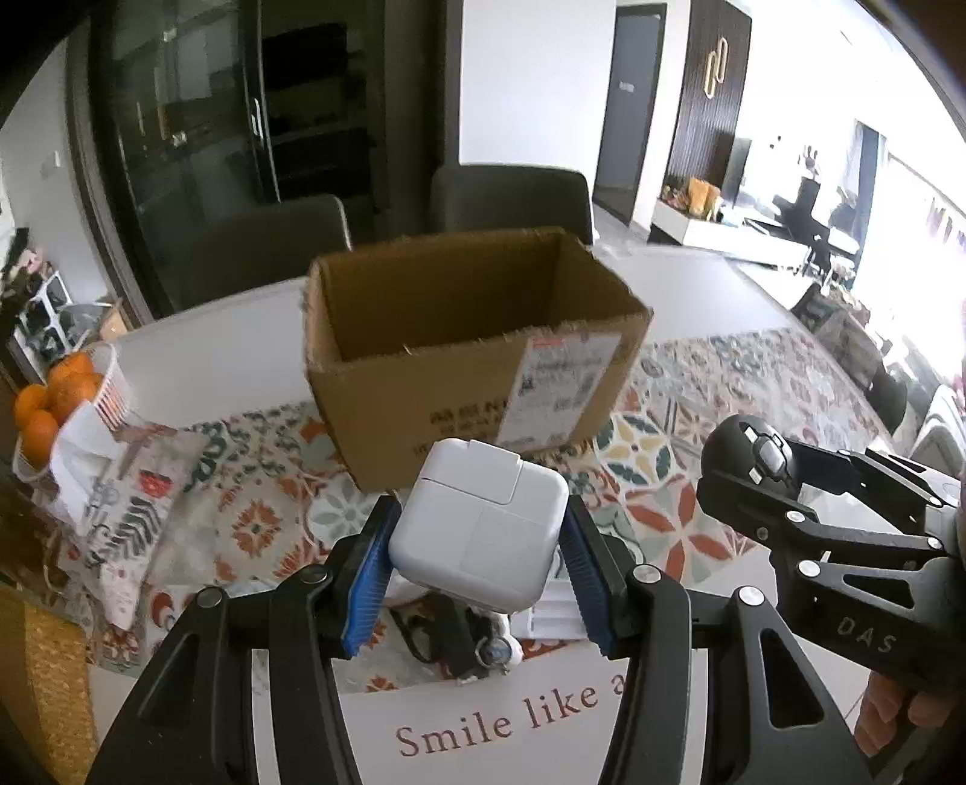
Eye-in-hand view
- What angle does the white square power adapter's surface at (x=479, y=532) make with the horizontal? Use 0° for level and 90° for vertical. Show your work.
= Normal (right, down, forward): (0.07, -0.56, -0.82)
Up: (0.04, -0.68, -0.73)
Result: 9°
